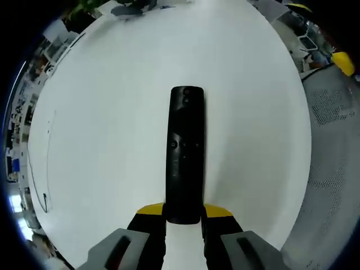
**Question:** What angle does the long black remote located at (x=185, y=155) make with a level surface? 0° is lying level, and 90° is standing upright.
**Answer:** 1°

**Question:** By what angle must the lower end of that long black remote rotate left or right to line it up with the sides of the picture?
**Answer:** turn it 2° right

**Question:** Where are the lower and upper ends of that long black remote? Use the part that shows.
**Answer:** (x=183, y=224) and (x=188, y=86)

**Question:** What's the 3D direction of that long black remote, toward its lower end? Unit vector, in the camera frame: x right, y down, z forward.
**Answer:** x=-0.04, y=0.98, z=-0.20

